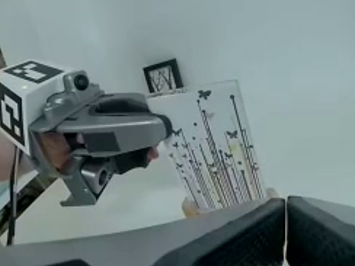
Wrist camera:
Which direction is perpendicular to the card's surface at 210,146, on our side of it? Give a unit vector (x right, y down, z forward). [-0.48, 0.47, -0.75]
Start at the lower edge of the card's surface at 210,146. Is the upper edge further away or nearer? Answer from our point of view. Nearer
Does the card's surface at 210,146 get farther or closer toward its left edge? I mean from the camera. Farther
